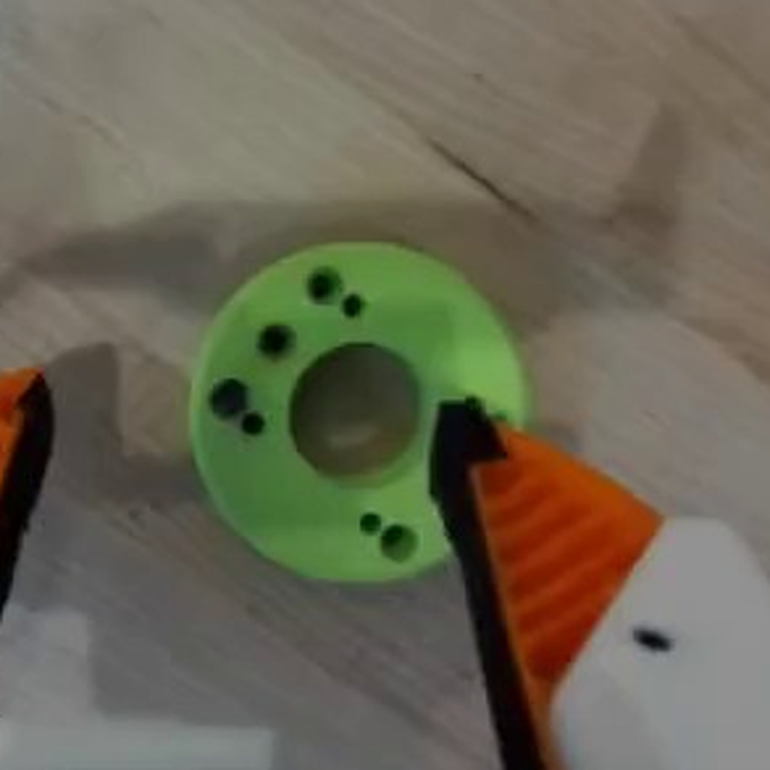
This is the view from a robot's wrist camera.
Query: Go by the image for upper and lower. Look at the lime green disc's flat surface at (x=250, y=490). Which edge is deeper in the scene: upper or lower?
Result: The lower edge
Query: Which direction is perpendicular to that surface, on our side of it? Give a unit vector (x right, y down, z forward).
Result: x=0.18, y=0.09, z=-0.98
